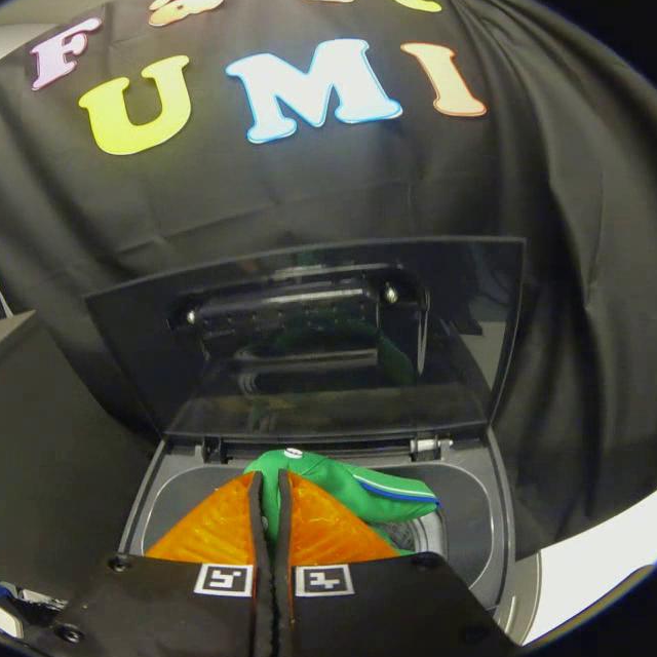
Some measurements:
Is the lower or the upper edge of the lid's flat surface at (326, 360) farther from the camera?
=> Lower.
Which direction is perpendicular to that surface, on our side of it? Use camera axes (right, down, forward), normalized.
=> (-0.03, 0.43, -0.90)
